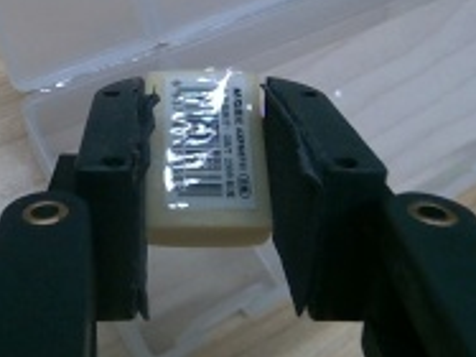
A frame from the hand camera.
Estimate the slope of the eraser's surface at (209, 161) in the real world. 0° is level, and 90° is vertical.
5°
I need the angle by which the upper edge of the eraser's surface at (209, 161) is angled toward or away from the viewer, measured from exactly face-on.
29° away from the viewer
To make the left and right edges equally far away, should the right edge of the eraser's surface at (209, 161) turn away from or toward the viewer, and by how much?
Turn it 7° toward the viewer
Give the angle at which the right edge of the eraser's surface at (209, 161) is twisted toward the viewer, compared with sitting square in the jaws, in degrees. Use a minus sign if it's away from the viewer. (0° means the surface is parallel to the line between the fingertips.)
-1
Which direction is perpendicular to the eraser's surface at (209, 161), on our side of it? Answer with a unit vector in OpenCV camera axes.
(0.16, -0.45, -0.88)
